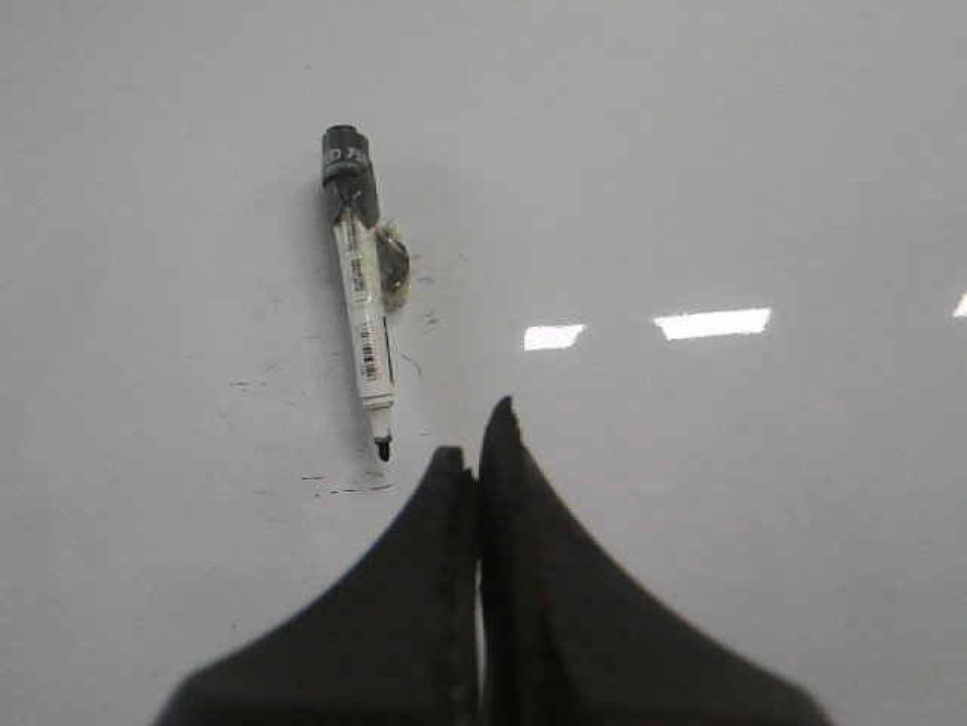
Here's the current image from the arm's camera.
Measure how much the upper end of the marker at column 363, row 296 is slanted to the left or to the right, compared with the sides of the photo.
8 degrees to the left
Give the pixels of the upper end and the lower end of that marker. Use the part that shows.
column 339, row 125 and column 385, row 460
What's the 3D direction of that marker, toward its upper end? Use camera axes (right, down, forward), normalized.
(-0.13, -0.99, -0.08)
